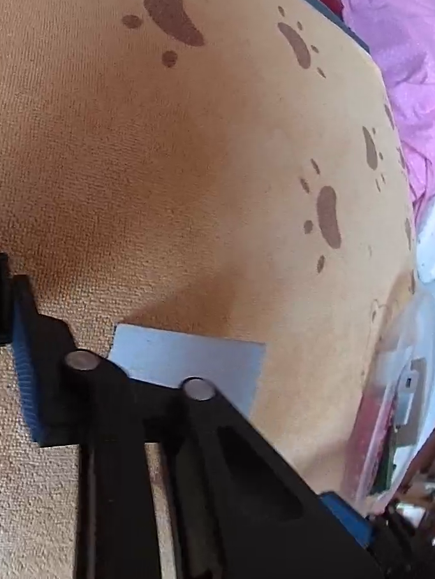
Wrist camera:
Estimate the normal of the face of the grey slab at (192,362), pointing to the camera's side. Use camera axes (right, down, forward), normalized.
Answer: [0.02, -0.15, -0.99]
